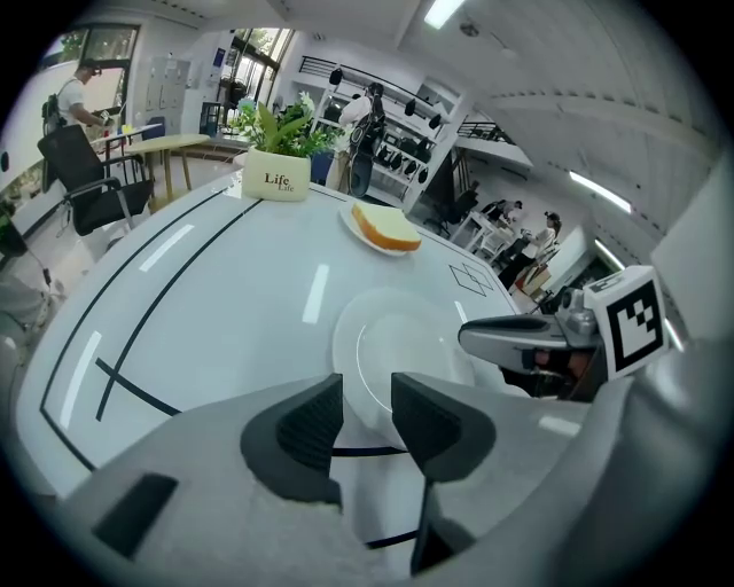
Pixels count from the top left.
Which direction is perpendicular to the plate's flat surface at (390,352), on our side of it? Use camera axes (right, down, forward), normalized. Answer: [0.37, -0.63, -0.68]
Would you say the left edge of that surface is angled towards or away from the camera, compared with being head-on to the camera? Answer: towards
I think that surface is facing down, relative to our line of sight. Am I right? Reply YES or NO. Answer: NO
